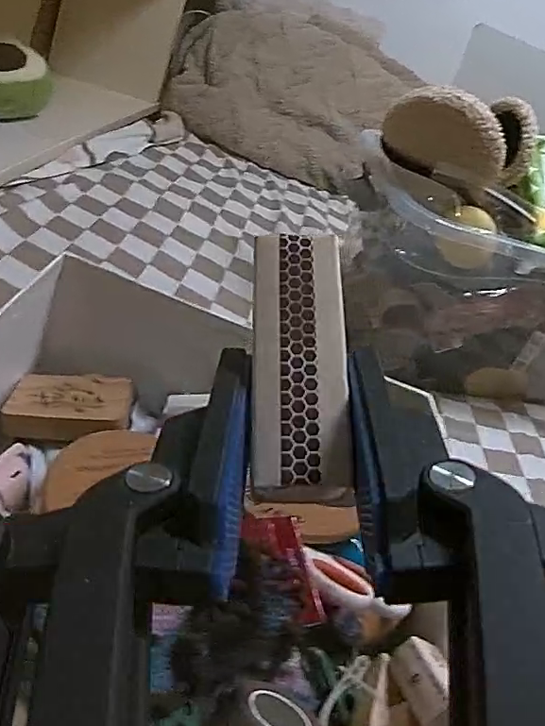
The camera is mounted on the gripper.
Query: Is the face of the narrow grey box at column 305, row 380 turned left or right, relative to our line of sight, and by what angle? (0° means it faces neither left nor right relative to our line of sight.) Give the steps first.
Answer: Normal (right, down, forward): (-0.14, -0.43, -0.89)
Result: 5° left
